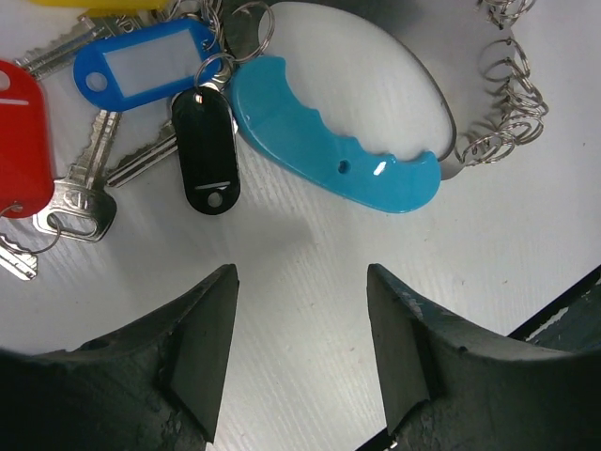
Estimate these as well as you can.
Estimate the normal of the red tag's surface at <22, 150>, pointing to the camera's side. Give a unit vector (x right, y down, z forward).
(0.38, 0.23, -0.89)
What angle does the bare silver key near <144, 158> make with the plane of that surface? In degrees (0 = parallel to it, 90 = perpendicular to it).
2 deg
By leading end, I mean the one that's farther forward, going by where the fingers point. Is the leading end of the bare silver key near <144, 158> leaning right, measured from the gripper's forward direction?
Yes
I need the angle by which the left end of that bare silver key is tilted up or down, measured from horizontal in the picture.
Down by 35 deg
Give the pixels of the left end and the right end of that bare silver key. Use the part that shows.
<106, 184> and <180, 133>
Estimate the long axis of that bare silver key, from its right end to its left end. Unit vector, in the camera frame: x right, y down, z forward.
(-0.75, 0.62, -0.21)
